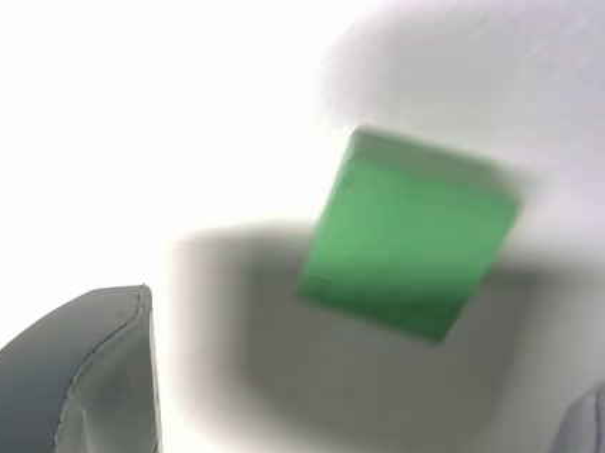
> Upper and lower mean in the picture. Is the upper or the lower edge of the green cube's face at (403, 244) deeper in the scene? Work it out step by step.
Normal (right, down, forward): [-0.13, 0.32, -0.94]
Result: The lower edge
